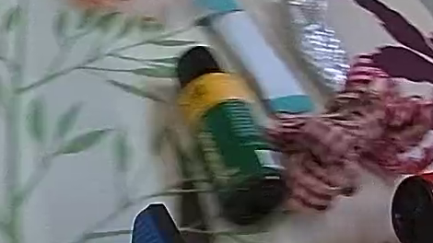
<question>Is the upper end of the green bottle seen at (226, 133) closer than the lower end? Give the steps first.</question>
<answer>Ends: upper (187, 50); lower (262, 218)
Axis, lower to upper (right, down, forward): x=-0.32, y=-0.69, z=0.64
Result: no</answer>
